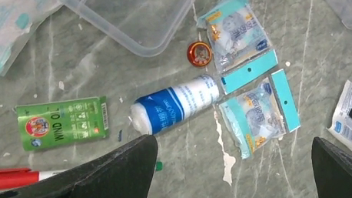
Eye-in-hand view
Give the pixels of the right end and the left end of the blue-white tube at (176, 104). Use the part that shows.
(217, 85) and (133, 124)
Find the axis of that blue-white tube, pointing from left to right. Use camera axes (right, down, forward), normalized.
x=0.85, y=-0.39, z=0.34
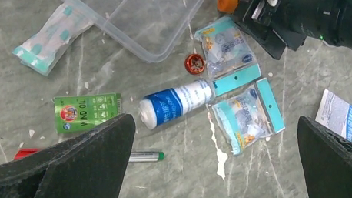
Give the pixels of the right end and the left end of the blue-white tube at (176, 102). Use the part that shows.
(211, 89) and (140, 116)
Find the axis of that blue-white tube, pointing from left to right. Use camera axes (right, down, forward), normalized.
x=0.86, y=-0.31, z=0.41
